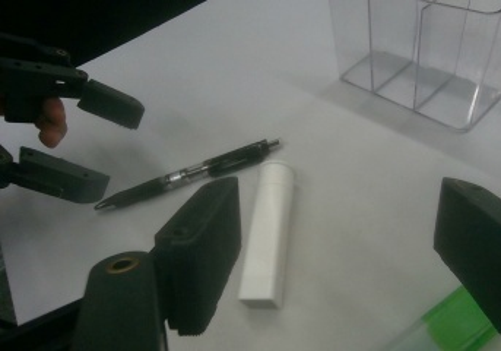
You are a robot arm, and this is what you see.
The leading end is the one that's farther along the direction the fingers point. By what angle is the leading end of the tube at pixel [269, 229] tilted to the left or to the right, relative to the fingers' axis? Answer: right by 3 degrees
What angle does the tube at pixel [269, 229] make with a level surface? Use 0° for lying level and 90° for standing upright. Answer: 2 degrees
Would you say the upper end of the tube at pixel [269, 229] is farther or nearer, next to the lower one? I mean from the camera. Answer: farther
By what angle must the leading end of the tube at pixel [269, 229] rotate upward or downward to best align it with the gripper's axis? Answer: turn it down by 36 degrees
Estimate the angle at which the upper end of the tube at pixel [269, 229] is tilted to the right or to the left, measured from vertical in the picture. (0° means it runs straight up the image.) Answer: right by 8 degrees
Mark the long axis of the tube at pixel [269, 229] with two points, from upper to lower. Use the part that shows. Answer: [279, 157] and [259, 308]
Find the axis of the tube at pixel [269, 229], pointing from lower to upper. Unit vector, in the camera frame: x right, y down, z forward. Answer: (0.16, -0.80, 0.57)
